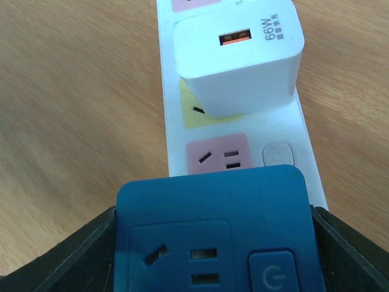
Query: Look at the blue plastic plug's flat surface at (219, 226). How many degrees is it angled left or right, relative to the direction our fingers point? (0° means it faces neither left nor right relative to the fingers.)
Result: 11° left.
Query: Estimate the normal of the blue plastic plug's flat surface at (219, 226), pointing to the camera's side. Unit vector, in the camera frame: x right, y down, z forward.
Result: [-0.22, -0.21, -0.95]
